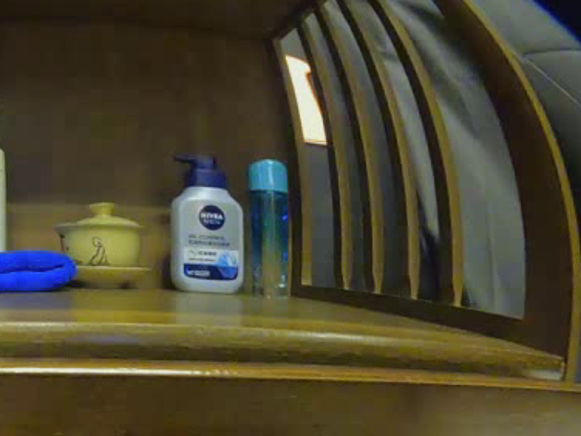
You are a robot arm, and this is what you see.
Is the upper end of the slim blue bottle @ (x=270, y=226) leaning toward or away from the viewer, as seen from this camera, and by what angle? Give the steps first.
Ends: upper (x=266, y=158); lower (x=269, y=294)
Axis, lower to upper (right, down, forward): (0.03, -1.00, 0.06)
Result: away from the viewer by 2 deg
